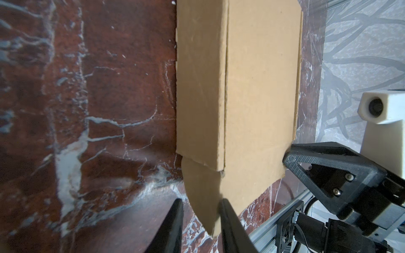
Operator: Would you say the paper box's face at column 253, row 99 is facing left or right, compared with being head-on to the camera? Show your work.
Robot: Normal (right, down, forward): (0.68, 0.11, -0.72)
Result: right
